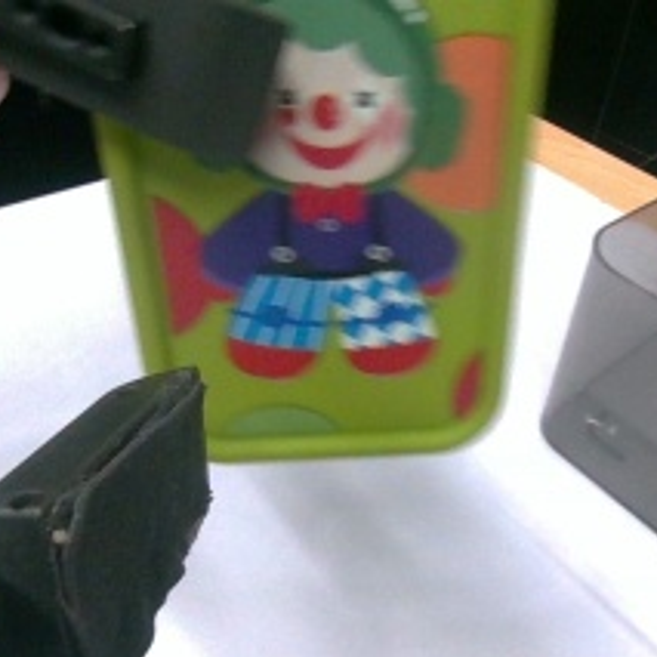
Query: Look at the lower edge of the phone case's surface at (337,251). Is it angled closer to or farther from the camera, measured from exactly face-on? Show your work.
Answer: Normal (right, down, forward): x=0.00, y=0.42, z=-0.91
Result: Farther.
